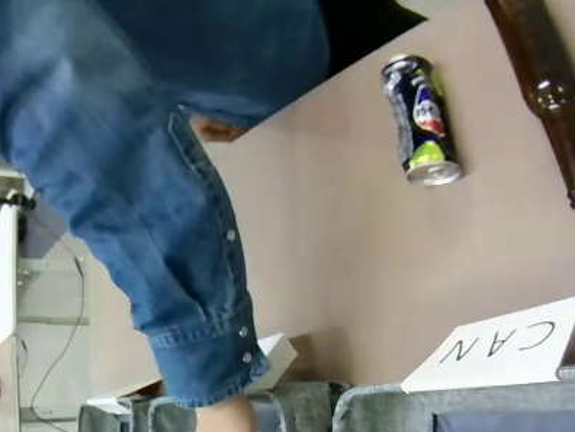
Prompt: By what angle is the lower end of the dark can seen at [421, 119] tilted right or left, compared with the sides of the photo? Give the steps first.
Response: Ends: lower [433, 185]; upper [405, 54]
Result: Right by 12°

